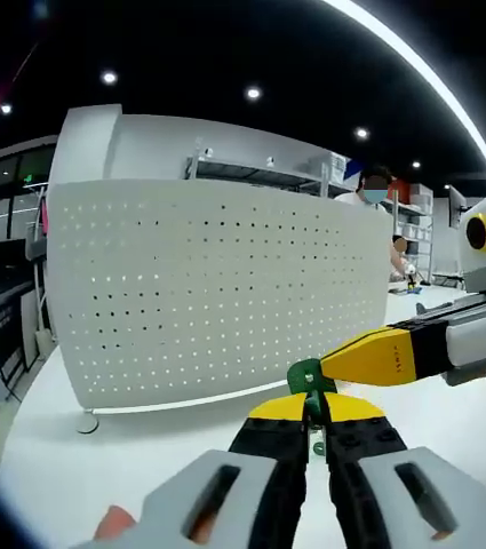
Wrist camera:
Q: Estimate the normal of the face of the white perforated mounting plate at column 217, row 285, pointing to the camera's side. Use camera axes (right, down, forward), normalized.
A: [0.33, 0.13, -0.93]
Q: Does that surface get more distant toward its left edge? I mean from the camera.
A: no
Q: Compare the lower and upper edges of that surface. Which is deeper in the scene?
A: lower
